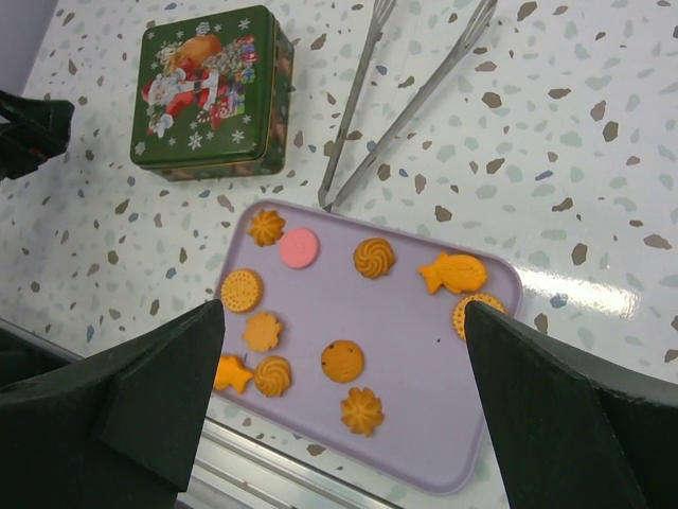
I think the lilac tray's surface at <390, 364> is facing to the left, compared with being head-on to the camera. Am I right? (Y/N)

Y

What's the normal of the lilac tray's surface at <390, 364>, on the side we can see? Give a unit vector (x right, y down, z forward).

[-0.31, -0.18, -0.93]

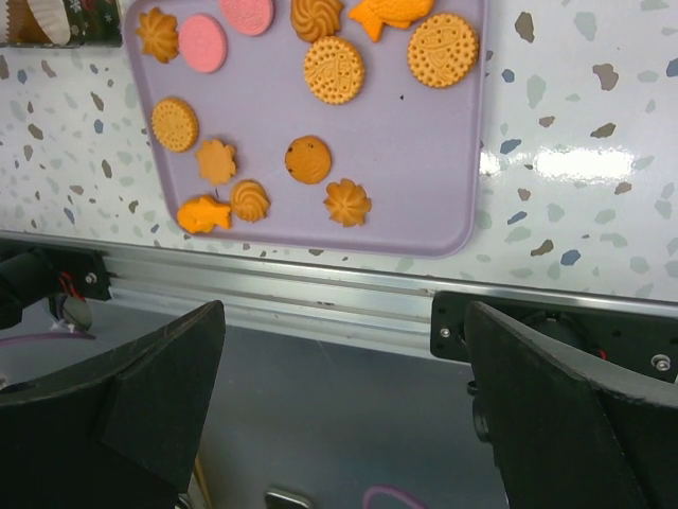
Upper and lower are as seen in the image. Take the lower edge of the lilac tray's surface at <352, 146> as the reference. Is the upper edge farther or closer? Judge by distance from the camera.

closer

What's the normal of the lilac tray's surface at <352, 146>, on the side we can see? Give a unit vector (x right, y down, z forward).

[-0.34, 0.42, -0.84]

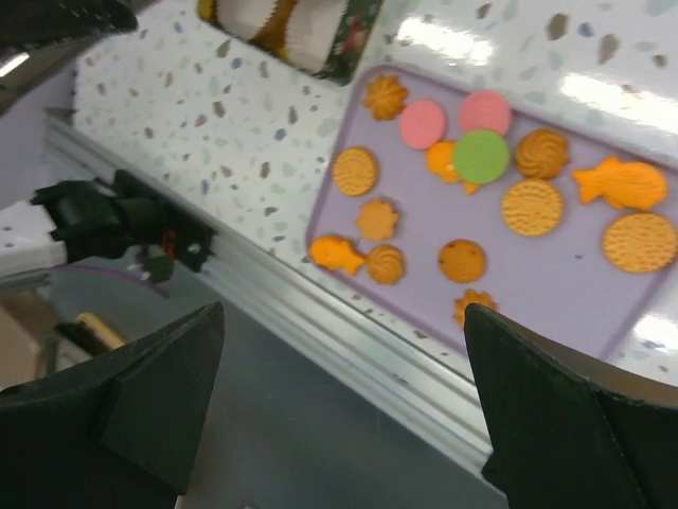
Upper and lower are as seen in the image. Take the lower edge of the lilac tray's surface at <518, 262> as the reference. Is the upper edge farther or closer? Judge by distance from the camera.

closer

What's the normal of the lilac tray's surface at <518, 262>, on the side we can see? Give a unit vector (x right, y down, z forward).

[-0.50, 0.19, -0.85]

